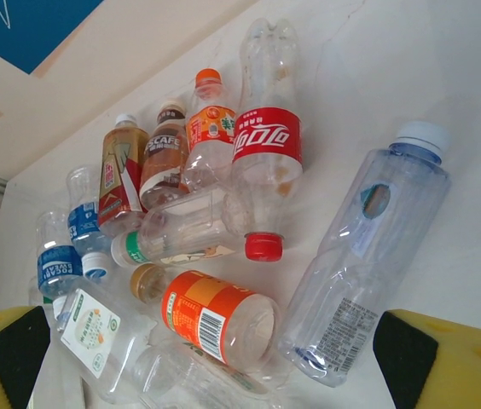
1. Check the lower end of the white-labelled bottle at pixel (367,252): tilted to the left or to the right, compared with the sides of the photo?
to the left
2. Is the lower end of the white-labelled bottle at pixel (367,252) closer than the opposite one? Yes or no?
yes
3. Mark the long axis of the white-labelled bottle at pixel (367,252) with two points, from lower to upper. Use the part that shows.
(302,371) and (434,125)
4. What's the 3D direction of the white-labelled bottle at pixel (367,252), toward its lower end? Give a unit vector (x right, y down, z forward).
[-0.50, 0.85, -0.14]
